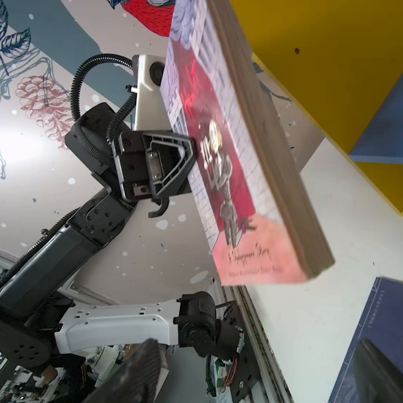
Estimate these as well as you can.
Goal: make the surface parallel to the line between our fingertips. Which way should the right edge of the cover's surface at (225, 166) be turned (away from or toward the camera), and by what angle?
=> Turn it away from the camera by 56°.
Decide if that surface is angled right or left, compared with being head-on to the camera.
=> Left.
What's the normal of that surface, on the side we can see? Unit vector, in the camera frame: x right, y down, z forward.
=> x=-0.92, y=0.22, z=-0.33
